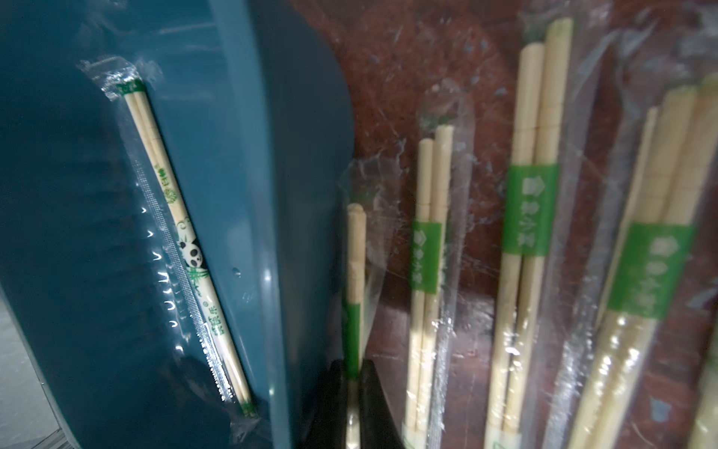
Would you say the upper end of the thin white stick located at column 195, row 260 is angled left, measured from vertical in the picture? yep
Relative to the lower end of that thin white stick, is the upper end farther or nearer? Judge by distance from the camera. nearer
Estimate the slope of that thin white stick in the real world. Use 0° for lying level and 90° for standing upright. 1 degree
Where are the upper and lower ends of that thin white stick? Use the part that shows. column 136, row 91 and column 250, row 414
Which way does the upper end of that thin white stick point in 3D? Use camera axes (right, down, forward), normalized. [-0.19, -0.95, -0.25]
